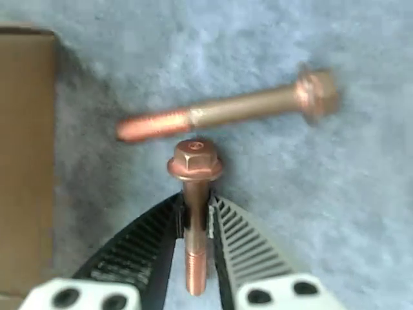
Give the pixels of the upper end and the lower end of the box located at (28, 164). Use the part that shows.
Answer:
(29, 26) and (30, 305)
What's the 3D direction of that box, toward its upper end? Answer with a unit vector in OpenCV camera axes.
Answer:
[0.19, -0.93, -0.32]
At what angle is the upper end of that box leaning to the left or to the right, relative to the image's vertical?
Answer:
0°
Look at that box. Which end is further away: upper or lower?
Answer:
lower
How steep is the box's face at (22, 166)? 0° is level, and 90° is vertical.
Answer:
88°
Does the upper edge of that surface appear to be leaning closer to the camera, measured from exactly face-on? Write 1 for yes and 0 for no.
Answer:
1
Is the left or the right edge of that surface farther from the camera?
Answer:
right
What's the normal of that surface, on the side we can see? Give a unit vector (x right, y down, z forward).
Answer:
[0.98, 0.18, 0.07]
